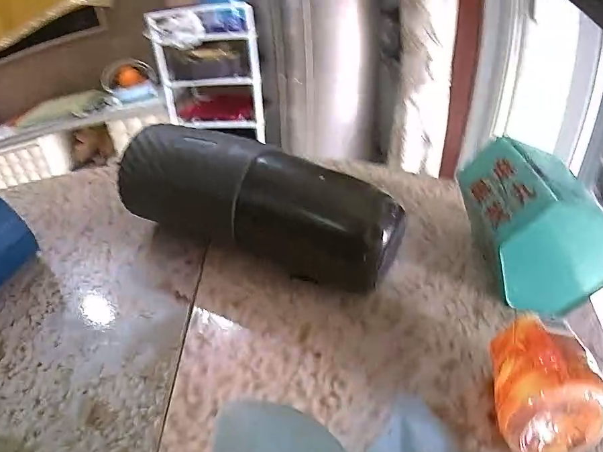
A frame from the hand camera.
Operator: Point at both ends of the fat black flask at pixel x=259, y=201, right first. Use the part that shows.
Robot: x=393, y=262 and x=118, y=160
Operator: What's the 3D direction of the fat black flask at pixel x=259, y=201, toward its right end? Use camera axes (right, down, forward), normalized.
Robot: x=0.89, y=0.38, z=-0.26
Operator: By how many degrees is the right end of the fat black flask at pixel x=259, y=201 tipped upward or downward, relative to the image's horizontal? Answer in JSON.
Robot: {"direction": "down", "degrees": 20}
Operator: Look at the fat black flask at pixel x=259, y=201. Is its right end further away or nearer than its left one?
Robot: Nearer
